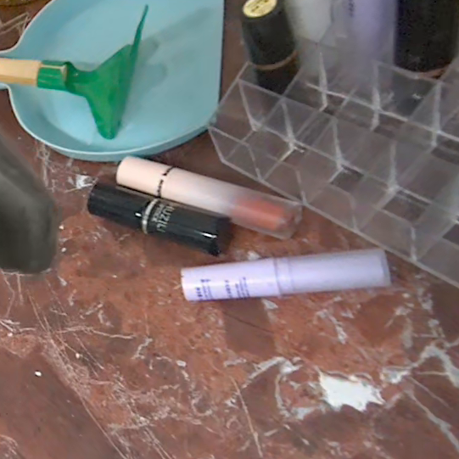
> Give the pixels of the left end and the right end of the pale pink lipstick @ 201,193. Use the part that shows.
117,166 and 298,225
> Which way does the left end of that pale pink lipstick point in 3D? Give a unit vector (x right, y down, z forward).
[-0.90, -0.35, 0.25]
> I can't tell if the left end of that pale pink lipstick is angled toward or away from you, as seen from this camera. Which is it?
Away from me.
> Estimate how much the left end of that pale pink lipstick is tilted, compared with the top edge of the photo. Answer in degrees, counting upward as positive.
18
